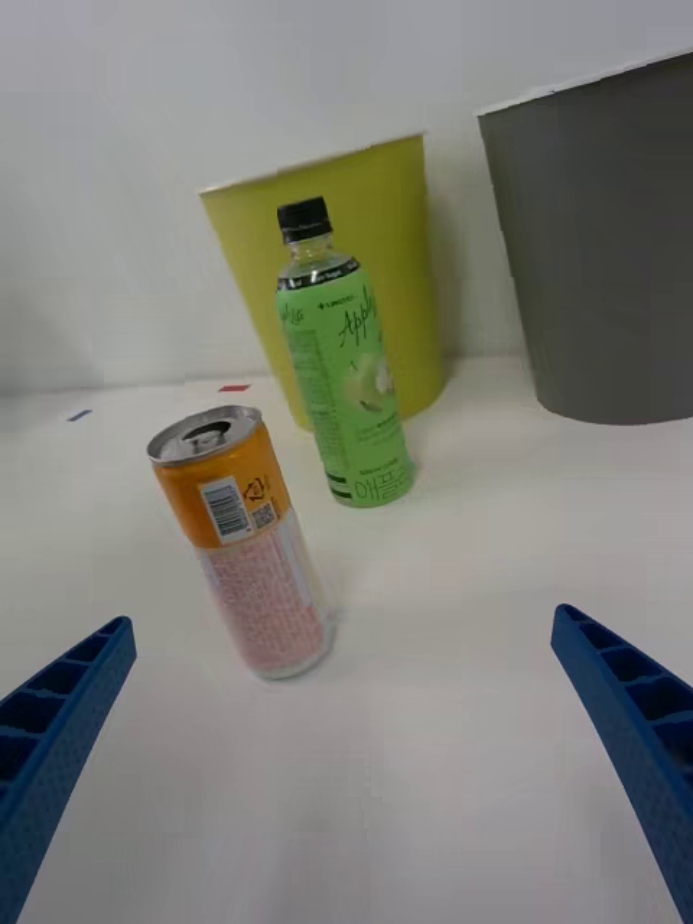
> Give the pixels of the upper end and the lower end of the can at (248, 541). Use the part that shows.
(197, 413) and (302, 672)
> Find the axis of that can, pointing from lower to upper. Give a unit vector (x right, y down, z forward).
[-0.25, -0.86, -0.45]
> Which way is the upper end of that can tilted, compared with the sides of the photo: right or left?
Left.
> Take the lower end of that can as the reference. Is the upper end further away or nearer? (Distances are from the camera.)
Nearer.
